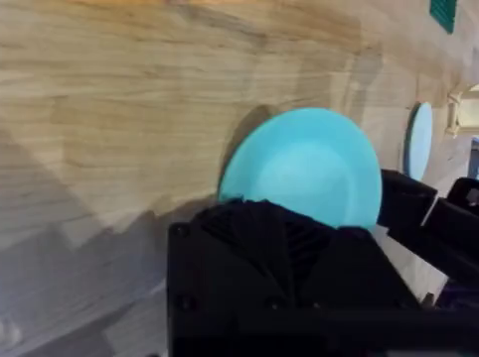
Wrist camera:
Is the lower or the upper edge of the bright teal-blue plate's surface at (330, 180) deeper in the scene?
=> Lower.
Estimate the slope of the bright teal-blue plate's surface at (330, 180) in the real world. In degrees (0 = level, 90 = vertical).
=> 33 degrees.
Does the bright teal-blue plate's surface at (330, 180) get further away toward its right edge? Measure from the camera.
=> Yes.
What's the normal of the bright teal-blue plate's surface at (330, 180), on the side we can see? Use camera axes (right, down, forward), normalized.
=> (0.39, 0.16, -0.91)
